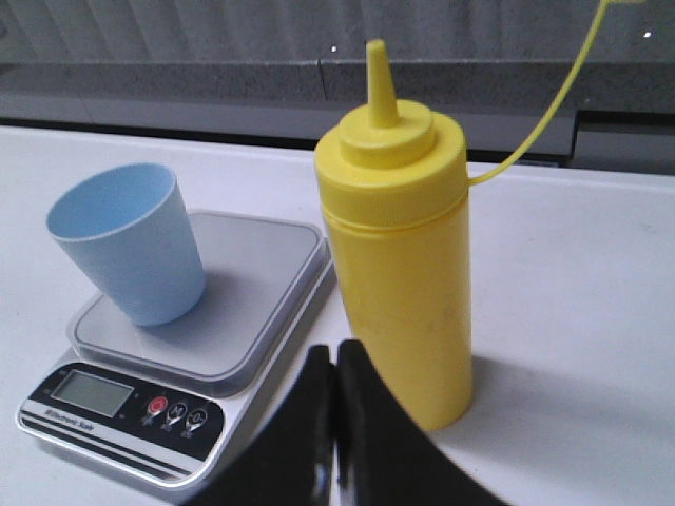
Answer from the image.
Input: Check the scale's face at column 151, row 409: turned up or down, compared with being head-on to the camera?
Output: up
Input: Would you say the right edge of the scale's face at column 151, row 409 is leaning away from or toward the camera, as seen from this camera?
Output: toward the camera
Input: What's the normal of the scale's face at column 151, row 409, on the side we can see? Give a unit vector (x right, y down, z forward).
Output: [-0.22, -0.65, -0.73]
